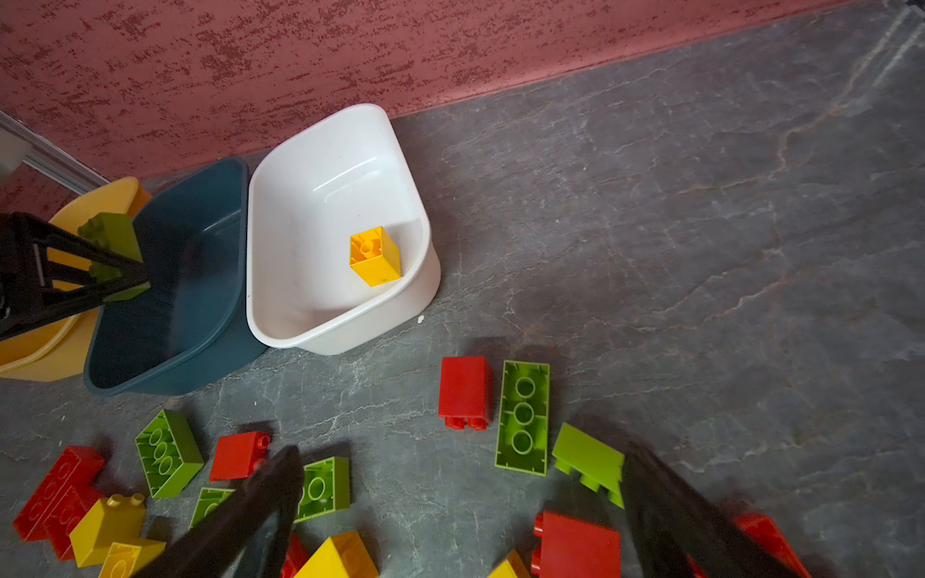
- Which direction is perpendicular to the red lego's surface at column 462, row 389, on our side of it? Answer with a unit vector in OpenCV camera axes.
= (-0.27, -0.45, -0.85)
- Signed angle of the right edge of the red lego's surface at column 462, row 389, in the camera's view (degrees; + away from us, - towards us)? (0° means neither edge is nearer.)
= -16
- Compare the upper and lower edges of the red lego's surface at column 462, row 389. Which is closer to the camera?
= The lower edge.
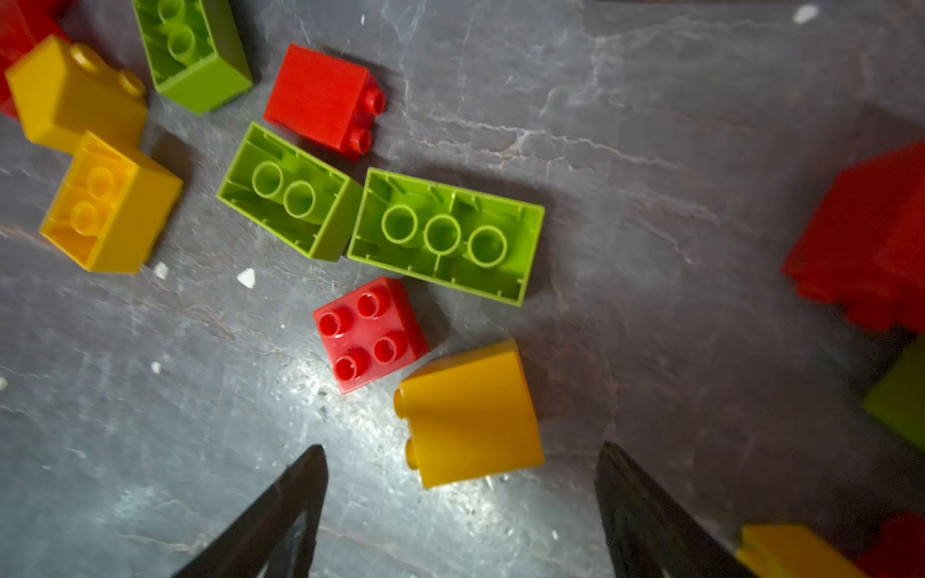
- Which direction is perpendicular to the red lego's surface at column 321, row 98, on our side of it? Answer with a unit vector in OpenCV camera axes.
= (-0.16, -0.02, -0.99)
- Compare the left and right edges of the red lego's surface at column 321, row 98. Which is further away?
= The left edge.
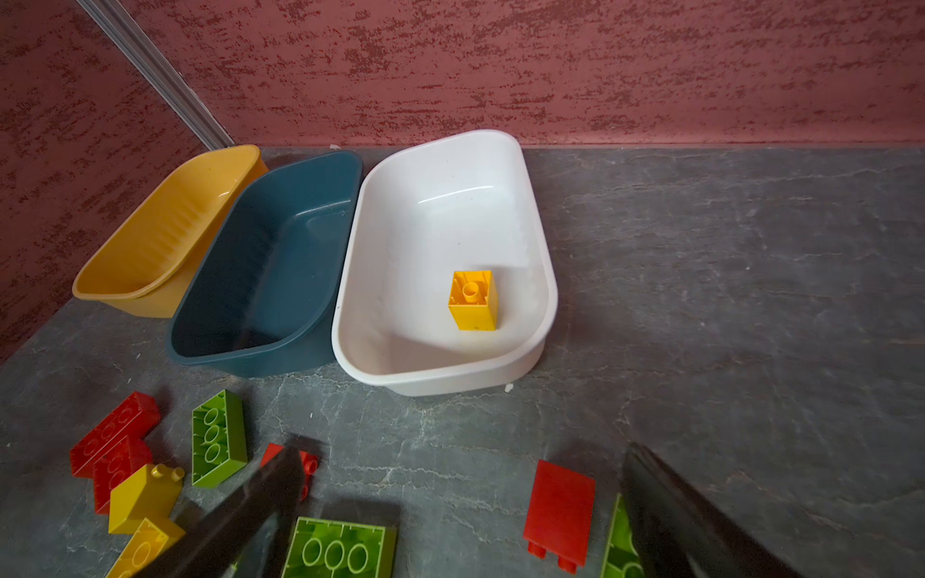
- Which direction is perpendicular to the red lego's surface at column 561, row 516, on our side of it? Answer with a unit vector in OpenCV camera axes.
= (-0.24, -0.55, -0.80)
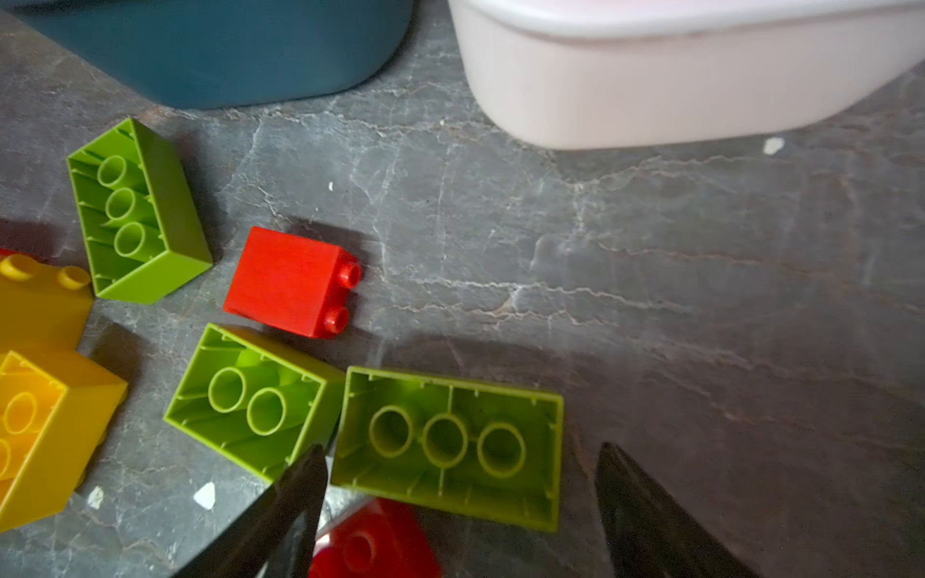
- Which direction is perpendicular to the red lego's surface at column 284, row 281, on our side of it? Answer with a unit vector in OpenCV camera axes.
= (-0.13, -0.17, -0.98)
